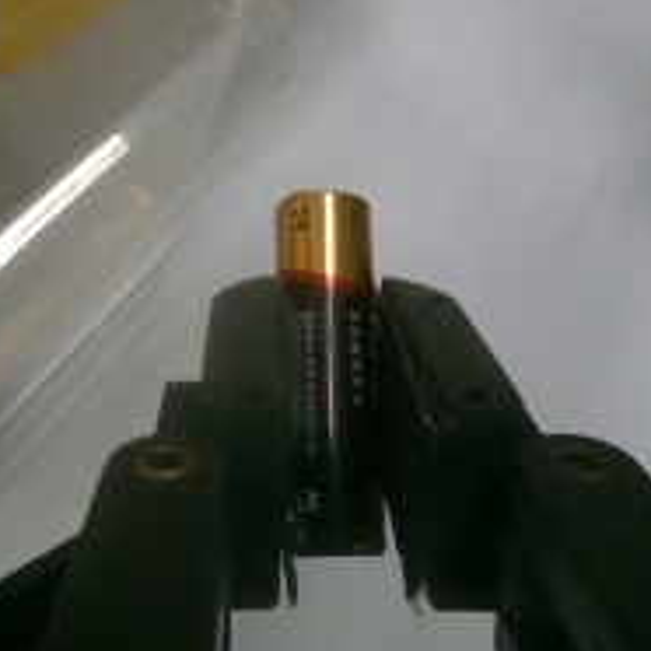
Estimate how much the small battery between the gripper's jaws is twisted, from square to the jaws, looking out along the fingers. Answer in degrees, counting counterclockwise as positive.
2
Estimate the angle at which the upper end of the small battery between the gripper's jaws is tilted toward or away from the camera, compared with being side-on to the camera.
5° away
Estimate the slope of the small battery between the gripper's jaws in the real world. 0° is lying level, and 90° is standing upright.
10°
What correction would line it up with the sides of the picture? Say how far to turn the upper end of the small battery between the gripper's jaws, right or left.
turn it 3° right
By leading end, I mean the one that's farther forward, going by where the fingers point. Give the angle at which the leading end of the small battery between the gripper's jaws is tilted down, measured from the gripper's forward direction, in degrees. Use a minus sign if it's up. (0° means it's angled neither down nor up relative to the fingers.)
-62
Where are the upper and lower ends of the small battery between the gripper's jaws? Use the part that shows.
(x=321, y=193) and (x=339, y=554)
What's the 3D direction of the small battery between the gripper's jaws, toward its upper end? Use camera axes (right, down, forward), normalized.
[-0.05, -0.99, 0.15]
